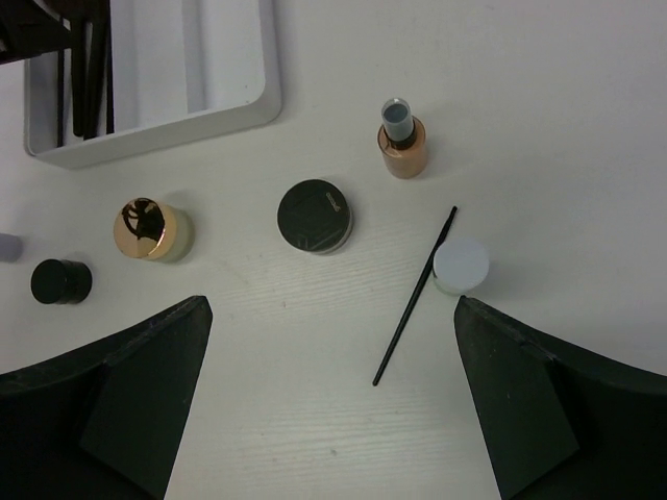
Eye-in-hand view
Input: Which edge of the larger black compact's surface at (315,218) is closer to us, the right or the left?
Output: the right edge
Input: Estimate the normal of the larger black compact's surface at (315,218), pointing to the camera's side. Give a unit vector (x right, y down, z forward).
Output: (-0.24, -0.04, -0.97)
